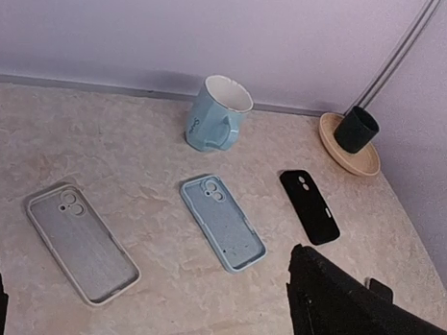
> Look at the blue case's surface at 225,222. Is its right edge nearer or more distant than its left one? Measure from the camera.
More distant
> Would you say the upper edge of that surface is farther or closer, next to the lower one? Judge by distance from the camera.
Farther
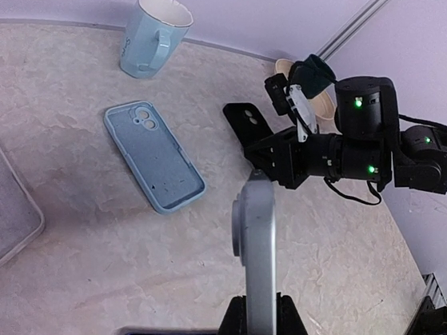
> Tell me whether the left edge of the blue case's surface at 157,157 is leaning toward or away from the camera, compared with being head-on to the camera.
Toward
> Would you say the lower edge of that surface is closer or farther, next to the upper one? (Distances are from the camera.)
Closer
